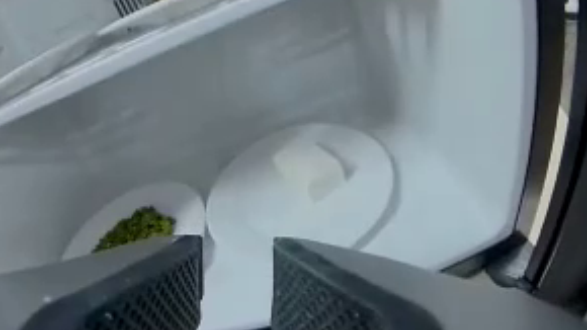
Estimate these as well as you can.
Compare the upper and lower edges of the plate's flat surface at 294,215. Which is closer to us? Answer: lower
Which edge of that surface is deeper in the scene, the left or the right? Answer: left
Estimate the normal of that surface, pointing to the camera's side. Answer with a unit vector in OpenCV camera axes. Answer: [-0.29, -0.67, -0.68]
